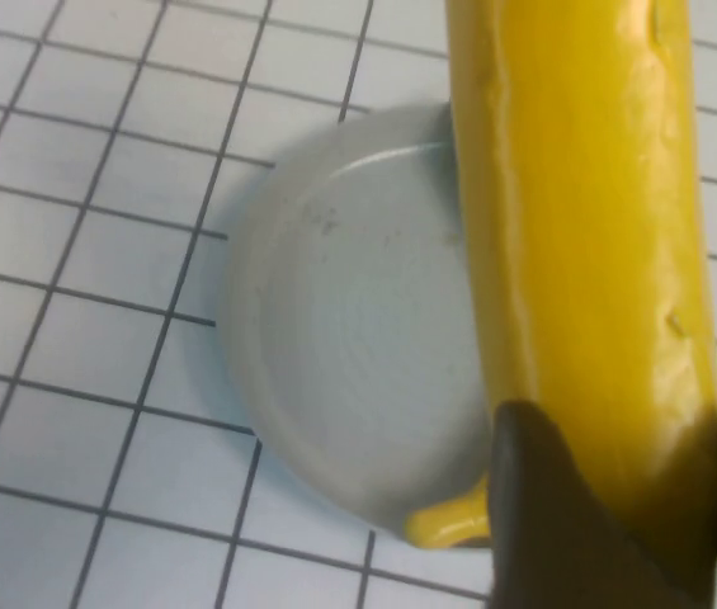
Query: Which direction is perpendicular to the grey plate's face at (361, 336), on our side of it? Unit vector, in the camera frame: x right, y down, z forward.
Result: x=0.08, y=-0.41, z=-0.91
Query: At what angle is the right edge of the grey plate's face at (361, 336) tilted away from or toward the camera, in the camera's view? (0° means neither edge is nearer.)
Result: Away by 5 deg
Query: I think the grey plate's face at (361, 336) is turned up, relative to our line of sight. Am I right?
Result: Yes
